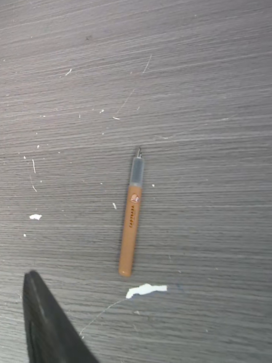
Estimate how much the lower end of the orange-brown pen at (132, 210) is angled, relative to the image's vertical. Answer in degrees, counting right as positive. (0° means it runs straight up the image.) -7
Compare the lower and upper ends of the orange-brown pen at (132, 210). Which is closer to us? lower
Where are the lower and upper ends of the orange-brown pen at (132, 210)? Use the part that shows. (124, 276) and (140, 148)
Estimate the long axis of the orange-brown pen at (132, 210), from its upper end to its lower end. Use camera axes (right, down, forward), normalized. [-0.14, 0.92, -0.37]
